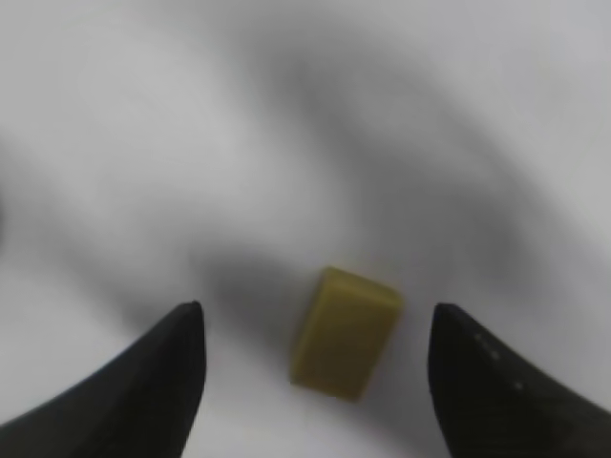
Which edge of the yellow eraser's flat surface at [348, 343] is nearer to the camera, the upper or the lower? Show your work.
Normal (right, down, forward): [-0.02, 0.28, -0.96]
Result: upper
